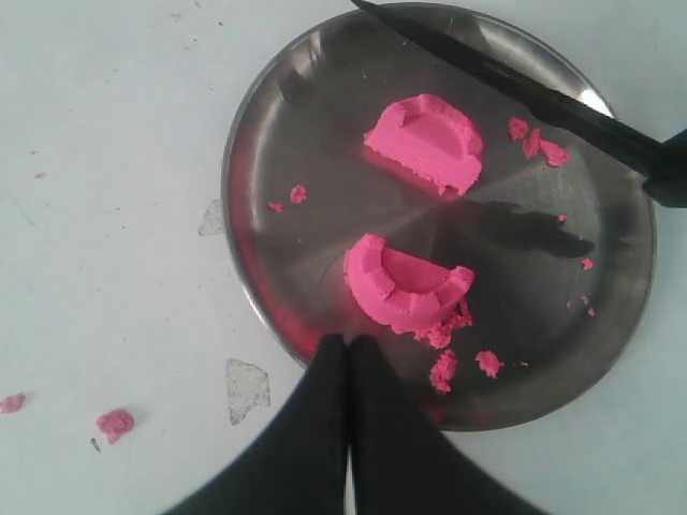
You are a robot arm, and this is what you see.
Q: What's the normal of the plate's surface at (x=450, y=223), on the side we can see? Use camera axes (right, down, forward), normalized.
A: x=0.18, y=-0.26, z=-0.95
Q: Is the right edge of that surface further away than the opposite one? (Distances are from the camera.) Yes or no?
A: yes
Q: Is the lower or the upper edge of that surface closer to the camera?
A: lower
